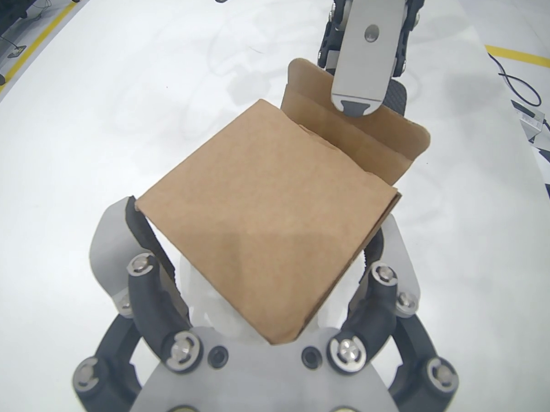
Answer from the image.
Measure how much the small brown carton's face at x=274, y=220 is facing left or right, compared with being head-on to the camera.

4 degrees right.

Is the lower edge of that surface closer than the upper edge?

Yes.

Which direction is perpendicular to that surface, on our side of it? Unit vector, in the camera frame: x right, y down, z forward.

(0.07, -0.40, -0.91)

